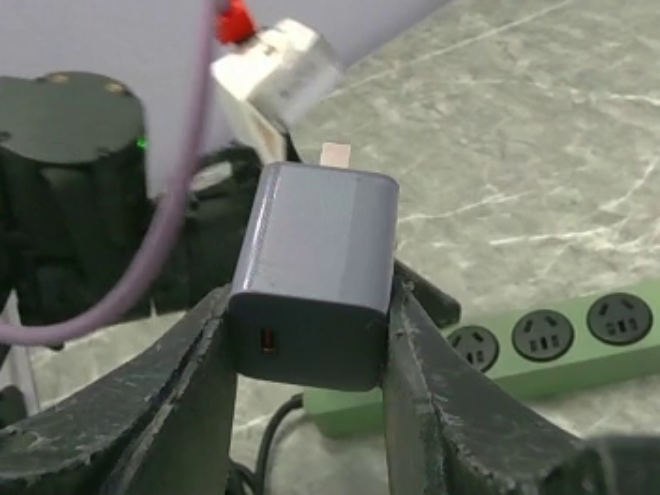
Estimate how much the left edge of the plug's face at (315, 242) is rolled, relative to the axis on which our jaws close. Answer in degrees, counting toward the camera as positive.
4

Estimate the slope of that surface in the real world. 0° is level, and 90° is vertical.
27 deg

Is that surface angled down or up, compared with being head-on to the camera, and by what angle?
up by 35 deg

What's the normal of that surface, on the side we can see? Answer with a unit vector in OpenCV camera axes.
[0.06, -0.57, -0.82]

